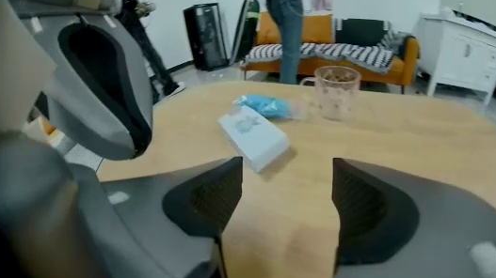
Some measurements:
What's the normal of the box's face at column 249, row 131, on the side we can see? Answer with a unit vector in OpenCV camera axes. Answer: x=-0.22, y=-0.65, z=-0.72
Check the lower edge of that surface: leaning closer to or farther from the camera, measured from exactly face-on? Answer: Closer
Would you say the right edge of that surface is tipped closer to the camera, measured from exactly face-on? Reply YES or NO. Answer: YES
